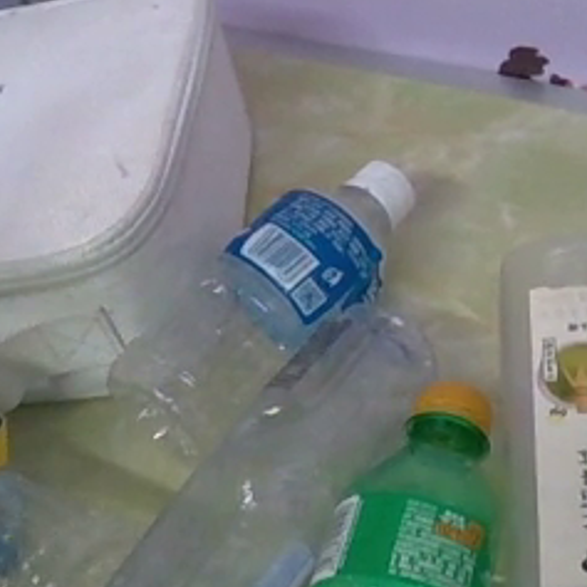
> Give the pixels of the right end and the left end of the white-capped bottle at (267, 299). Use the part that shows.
(400, 172) and (136, 423)
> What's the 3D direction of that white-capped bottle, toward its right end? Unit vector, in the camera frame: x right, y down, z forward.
x=0.66, y=-0.64, z=0.40
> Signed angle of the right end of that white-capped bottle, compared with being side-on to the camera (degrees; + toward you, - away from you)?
-23
